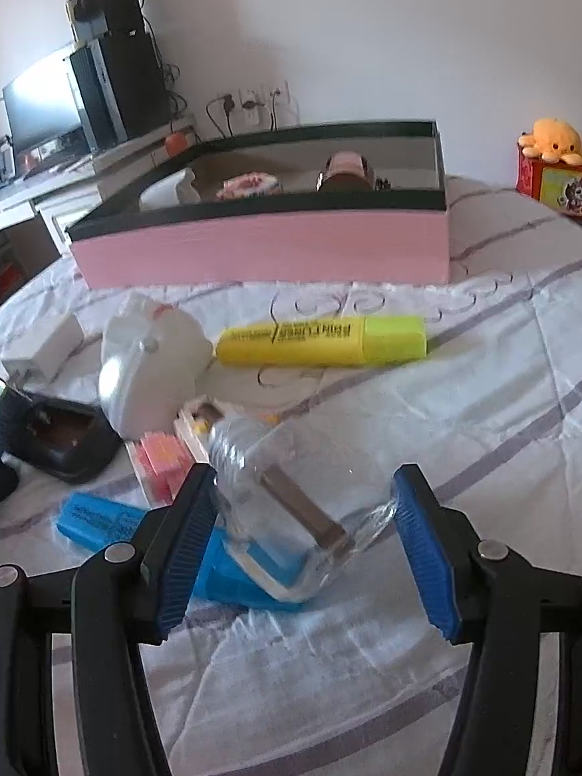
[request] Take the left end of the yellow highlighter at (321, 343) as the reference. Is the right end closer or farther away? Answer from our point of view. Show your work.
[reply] Ends: right (426, 338); left (215, 350)
Axis, left to right (right, down, forward): [0.96, -0.02, -0.29]
Result: Closer
